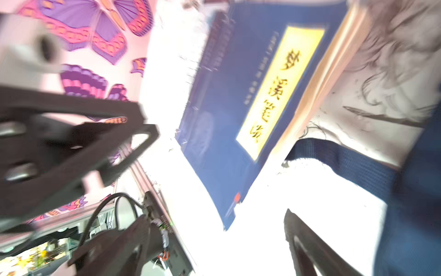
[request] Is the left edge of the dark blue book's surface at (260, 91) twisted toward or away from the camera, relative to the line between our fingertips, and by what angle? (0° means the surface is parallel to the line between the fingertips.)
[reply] away by 51 degrees
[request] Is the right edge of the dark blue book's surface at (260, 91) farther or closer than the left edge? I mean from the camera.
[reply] closer
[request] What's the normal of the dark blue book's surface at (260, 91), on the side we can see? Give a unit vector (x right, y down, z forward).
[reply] (-0.77, -0.04, -0.64)
